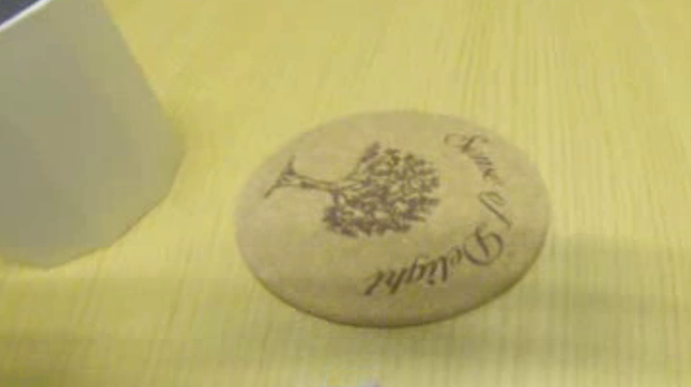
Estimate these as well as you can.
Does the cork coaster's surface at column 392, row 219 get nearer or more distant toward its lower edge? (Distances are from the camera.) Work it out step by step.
Normal (right, down, forward): (-0.11, -0.65, -0.76)
Result: Nearer.

